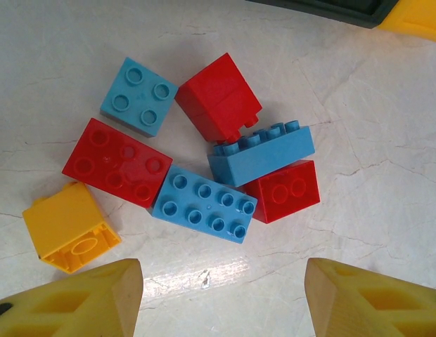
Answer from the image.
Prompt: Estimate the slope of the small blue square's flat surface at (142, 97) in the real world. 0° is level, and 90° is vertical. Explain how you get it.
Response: Normal (right, down, forward): (0.41, 0.07, -0.91)
Up: (0.40, 0.06, -0.91)
Result: 1°.

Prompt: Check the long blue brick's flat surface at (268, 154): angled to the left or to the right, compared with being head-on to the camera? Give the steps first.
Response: Normal (right, down, forward): (0.40, 0.06, -0.91)
Result: To the right.

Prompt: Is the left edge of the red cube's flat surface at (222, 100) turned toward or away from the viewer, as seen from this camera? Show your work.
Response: Normal (right, down, forward): (0.41, 0.07, -0.91)
Result: Toward the viewer.

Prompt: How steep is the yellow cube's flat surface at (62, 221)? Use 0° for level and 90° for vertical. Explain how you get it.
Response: Normal (right, down, forward): (0.00, -0.55, -0.84)
Up: (0.40, 0.06, -0.91)
Result: 43°.

